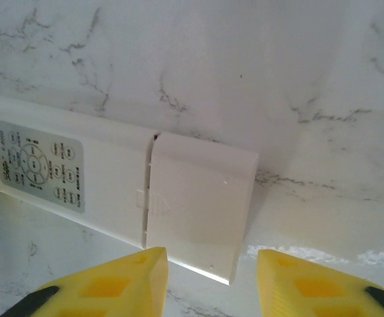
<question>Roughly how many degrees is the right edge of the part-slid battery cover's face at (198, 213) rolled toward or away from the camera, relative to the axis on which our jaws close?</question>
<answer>20° toward</answer>
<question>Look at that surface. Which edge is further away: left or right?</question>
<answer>left</answer>
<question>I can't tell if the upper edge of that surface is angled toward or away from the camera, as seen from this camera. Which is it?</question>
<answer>toward</answer>
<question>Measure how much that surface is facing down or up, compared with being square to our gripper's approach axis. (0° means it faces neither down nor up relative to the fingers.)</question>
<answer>10° up</answer>
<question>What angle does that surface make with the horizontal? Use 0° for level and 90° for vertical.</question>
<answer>1°</answer>
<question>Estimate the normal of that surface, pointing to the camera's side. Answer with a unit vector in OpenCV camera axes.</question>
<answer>x=-0.42, y=0.23, z=-0.88</answer>
